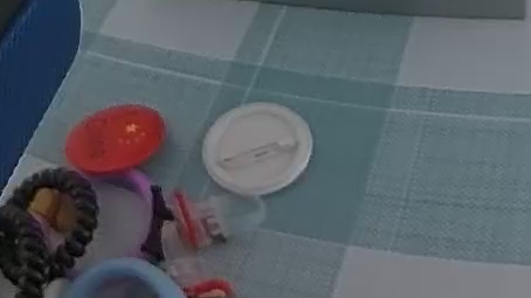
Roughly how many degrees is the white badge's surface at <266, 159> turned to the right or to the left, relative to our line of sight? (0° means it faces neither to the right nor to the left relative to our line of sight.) To the left by 16°
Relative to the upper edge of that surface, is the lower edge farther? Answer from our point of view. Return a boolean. False
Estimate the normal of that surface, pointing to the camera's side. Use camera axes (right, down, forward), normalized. [-0.24, -0.50, -0.83]
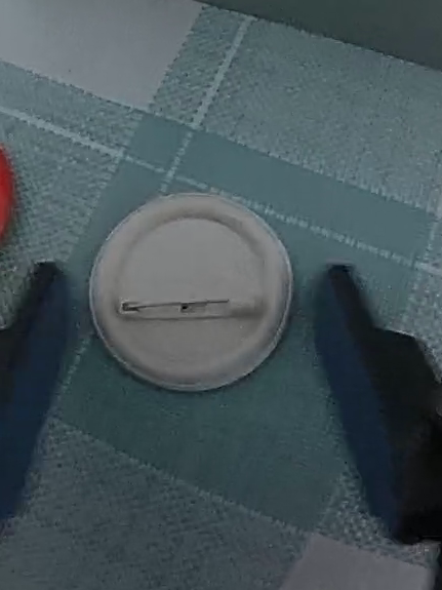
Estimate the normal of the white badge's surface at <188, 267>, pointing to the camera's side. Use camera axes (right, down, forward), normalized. [-0.06, -0.22, -0.97]
